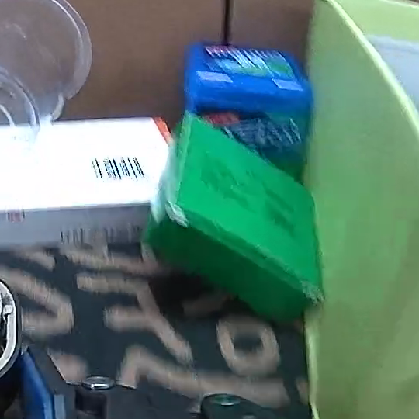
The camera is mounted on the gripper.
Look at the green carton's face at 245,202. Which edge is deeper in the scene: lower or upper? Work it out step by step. Normal (right, down, forward): (0.54, -0.66, -0.53)
Result: upper
